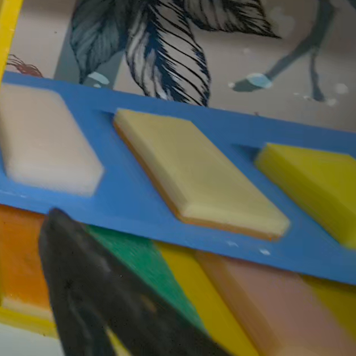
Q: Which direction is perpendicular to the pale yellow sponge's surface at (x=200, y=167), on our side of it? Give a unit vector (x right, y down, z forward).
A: x=0.40, y=-0.77, z=-0.50
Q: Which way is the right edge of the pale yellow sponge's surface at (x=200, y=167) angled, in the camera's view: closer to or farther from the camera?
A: farther
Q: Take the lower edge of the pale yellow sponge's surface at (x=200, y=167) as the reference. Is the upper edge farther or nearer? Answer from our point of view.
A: farther
